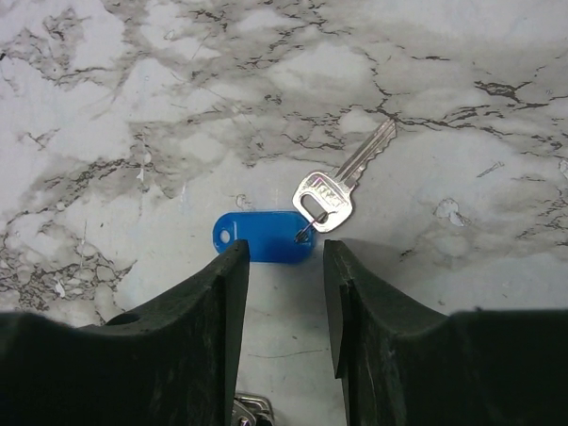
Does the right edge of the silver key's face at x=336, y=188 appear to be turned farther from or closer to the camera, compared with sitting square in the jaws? closer
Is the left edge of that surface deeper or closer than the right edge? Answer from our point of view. deeper
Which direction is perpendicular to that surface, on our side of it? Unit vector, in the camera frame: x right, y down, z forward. x=-0.39, y=0.02, z=-0.92
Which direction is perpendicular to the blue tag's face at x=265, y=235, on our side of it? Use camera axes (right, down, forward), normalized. x=-0.42, y=0.08, z=-0.91
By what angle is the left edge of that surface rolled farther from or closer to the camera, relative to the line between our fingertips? 23 degrees farther
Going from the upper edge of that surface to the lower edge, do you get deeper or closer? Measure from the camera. deeper
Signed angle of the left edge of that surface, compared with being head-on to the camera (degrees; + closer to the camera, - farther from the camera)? -28
